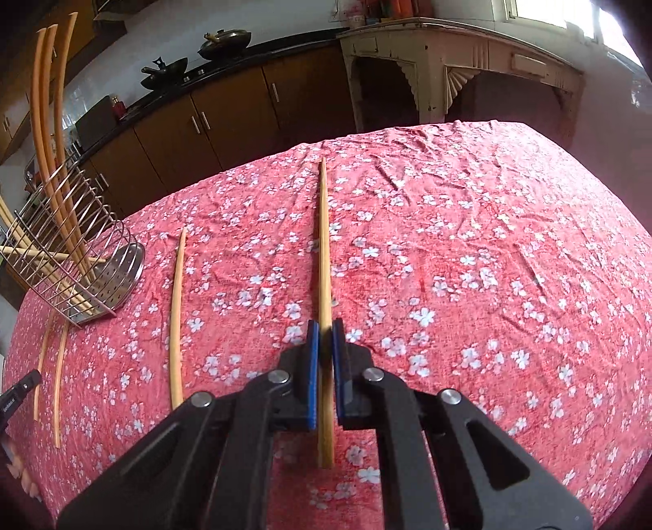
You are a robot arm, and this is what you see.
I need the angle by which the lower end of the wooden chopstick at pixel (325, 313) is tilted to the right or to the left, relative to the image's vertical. Right by 1°.
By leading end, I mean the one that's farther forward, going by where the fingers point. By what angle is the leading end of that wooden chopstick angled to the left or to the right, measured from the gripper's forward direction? Left by 1°.
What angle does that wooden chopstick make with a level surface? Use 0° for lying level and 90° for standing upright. 0°.
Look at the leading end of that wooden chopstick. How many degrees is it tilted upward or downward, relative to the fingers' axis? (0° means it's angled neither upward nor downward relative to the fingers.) Up by 35°.
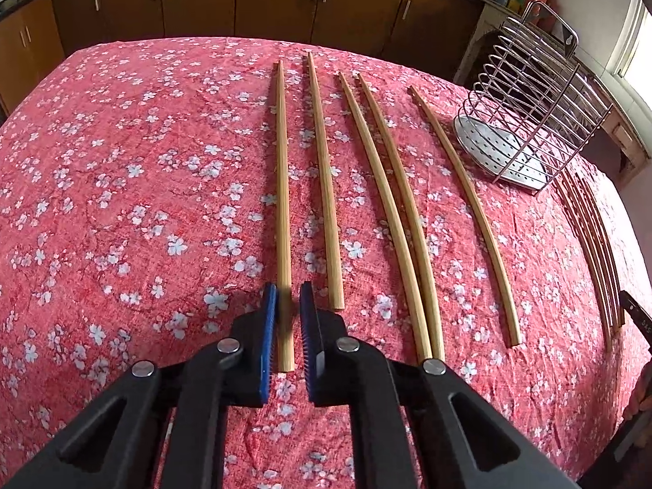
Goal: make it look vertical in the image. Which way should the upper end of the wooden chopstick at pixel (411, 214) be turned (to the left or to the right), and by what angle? Turn it right by 15°.
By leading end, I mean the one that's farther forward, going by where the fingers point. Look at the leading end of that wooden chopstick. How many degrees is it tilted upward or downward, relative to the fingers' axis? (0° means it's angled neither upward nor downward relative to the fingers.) Up by 43°.
